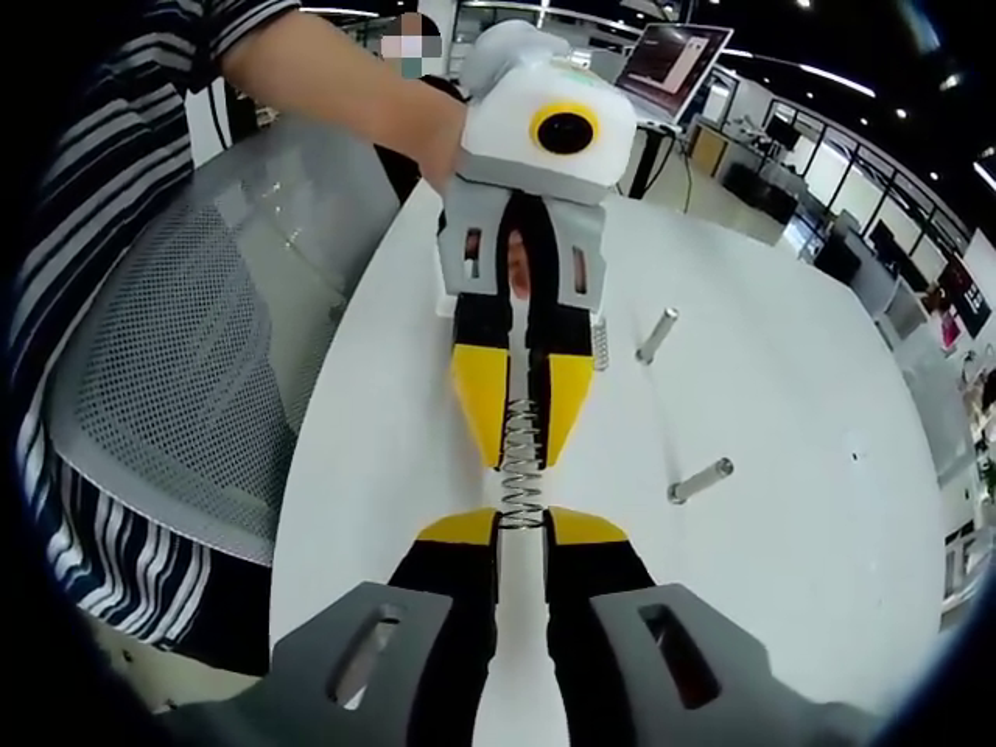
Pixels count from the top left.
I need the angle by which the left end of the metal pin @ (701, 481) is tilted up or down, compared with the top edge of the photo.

30° down

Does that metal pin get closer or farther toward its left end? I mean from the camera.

farther

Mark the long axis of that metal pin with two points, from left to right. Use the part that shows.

(669, 498) and (732, 462)

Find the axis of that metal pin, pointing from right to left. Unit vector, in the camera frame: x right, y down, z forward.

[-0.07, 0.56, 0.82]

